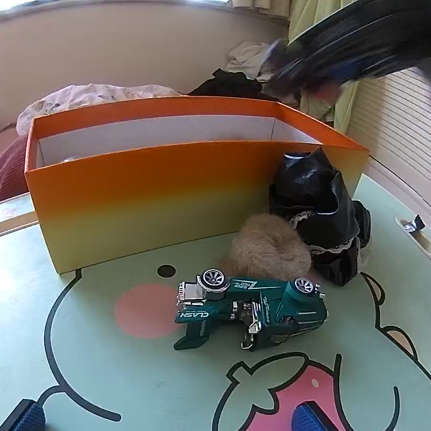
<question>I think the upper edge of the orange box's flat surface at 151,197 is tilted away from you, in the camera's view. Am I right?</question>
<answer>no</answer>
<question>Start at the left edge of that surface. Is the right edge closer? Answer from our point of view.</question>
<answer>no</answer>
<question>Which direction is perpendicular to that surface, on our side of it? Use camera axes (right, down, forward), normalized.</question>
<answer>(0.45, 0.56, -0.70)</answer>
